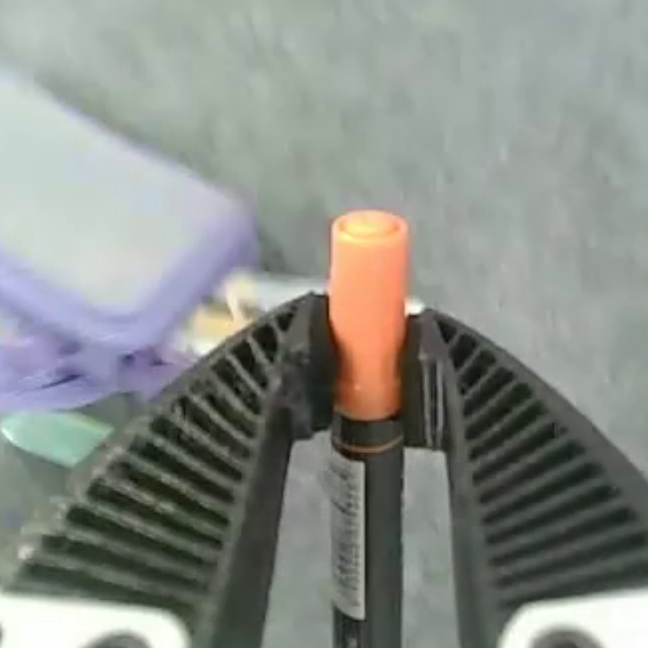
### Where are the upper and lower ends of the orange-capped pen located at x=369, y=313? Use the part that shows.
x=373, y=211 and x=364, y=419

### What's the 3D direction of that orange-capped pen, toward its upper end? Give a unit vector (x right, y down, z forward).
x=0.02, y=-0.92, z=-0.40

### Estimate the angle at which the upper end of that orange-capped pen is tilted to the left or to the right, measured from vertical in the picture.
Right by 3°

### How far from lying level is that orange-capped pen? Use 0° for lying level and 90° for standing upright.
37°

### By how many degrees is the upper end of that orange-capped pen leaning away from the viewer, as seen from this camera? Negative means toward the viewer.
-23

